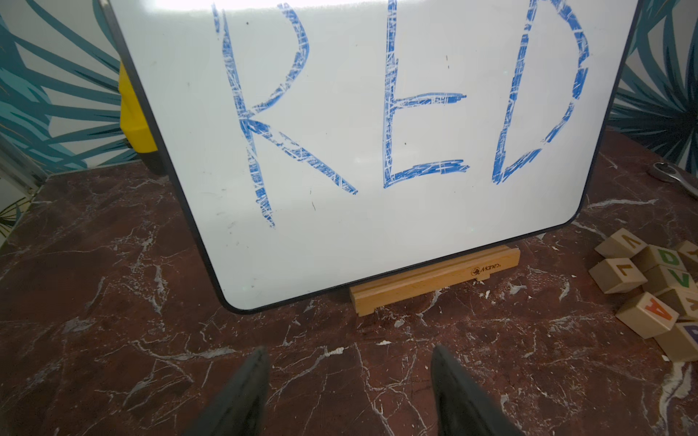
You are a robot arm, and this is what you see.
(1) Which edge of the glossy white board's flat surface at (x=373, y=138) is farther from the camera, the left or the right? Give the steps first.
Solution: Normal (right, down, forward): (0.25, 0.38, -0.89)
Result: Right
